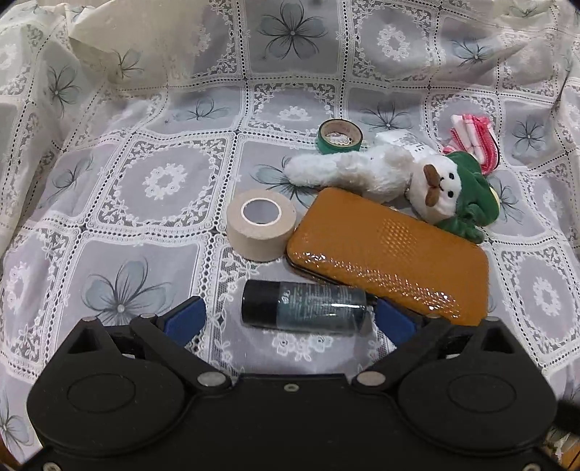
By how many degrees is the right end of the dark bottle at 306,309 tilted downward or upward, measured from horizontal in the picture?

down by 4 degrees

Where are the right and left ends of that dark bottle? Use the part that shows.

372,312 and 241,302

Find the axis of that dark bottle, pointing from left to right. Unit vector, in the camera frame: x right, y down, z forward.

x=1.00, y=0.08, z=-0.05

